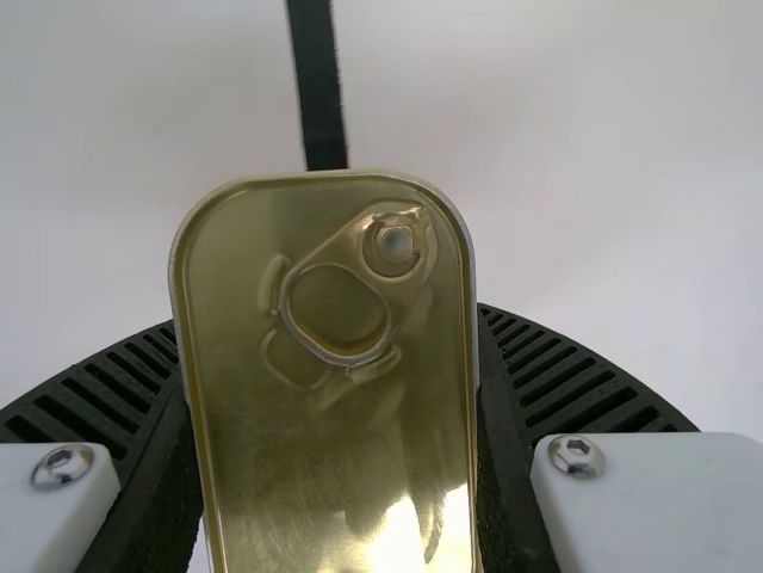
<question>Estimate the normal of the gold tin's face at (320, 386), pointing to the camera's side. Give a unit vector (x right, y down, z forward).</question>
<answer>x=0.05, y=0.09, z=-0.99</answer>
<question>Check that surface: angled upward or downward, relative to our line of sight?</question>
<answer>Downward</answer>
